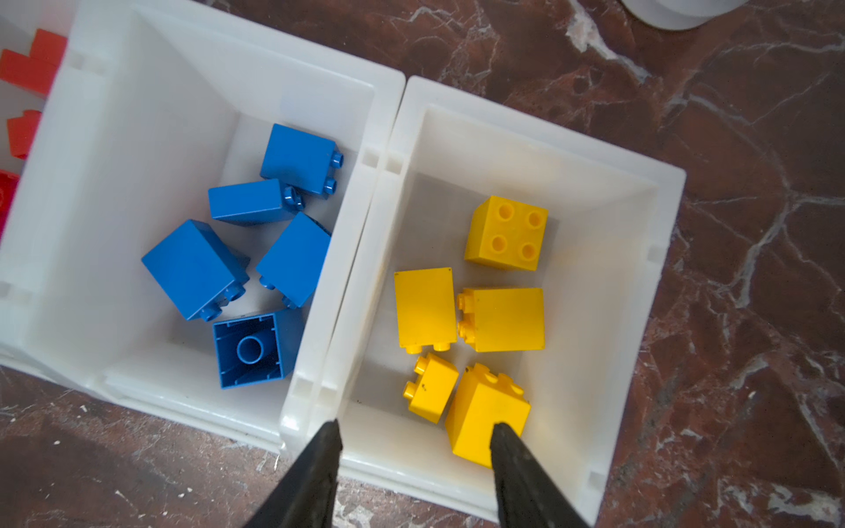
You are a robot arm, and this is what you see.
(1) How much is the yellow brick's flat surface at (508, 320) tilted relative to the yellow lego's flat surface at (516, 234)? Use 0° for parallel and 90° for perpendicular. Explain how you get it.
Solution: Normal (right, down, forward): [0.06, -0.01, -1.00]
Other normal: [0.08, -0.01, -1.00]
Result: 1°.
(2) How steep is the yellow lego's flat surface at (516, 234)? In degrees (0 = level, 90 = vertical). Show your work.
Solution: Normal (right, down, forward): [0.08, -0.01, -1.00]
Up: [0.06, -0.03, -1.00]
Result: 1°.
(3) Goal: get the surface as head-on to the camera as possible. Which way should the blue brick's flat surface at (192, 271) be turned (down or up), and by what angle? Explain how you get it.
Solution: Normal (right, down, forward): [0.07, -0.03, -1.00]
Result: Turn it down by 1°.
